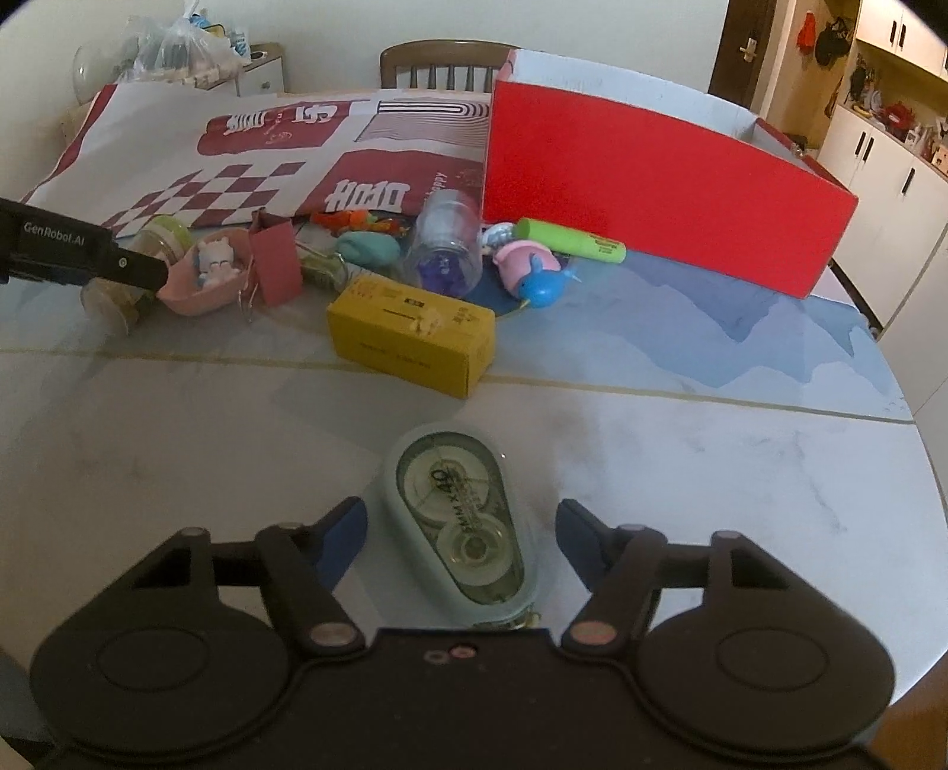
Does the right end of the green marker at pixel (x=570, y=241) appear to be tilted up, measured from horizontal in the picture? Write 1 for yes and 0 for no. 0
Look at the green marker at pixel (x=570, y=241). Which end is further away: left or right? right
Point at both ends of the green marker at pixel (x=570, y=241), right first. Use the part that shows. (x=625, y=257) and (x=515, y=226)
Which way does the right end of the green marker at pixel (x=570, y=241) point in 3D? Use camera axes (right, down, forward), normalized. (0.88, 0.02, 0.48)
